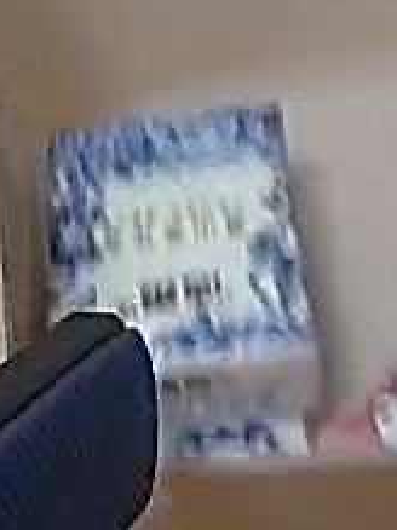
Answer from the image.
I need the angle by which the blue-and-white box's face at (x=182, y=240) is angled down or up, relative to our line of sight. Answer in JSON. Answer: {"direction": "up", "degrees": 44}
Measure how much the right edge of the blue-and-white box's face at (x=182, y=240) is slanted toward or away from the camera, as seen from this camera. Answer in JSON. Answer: {"direction": "toward", "degrees": 11}
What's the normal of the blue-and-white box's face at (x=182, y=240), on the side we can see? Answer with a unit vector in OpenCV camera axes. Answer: (-0.13, -0.68, -0.72)
